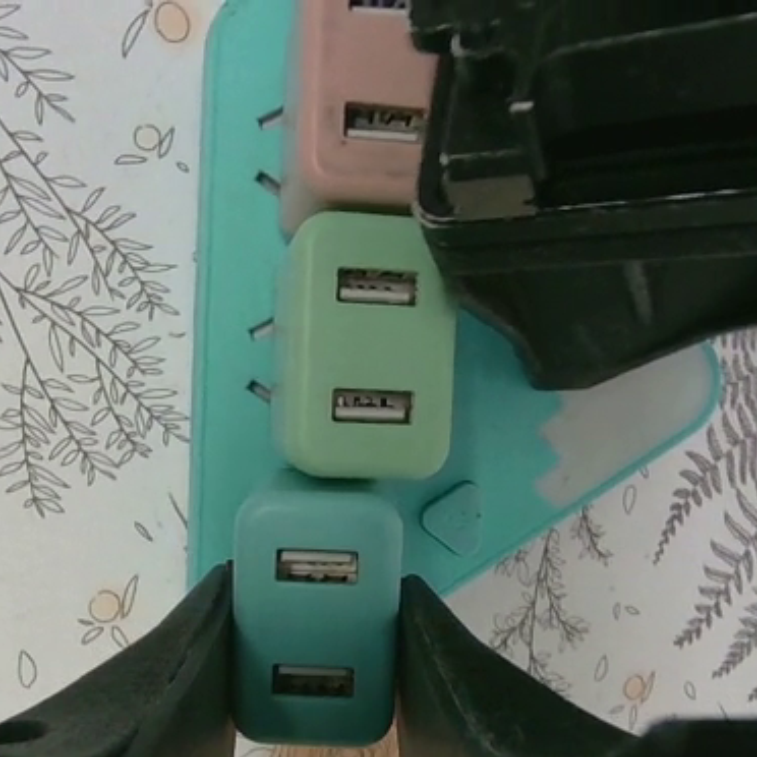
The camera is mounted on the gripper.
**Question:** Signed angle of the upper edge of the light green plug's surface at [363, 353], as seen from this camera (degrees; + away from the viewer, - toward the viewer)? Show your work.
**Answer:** Normal (right, down, forward): x=0.12, y=0.00, z=-0.99
Result: 2

